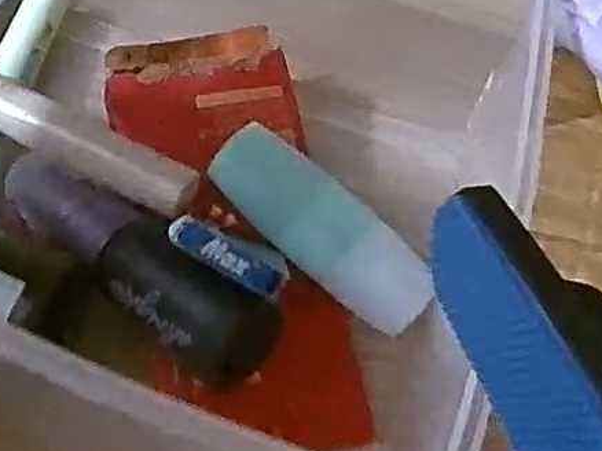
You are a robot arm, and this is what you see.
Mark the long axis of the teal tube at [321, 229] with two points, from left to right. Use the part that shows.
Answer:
[223, 142] and [419, 316]
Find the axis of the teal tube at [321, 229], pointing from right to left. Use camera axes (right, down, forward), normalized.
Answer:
[-0.74, -0.67, -0.01]
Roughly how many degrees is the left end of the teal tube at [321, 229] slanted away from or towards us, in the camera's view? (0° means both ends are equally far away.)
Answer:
towards by 2°
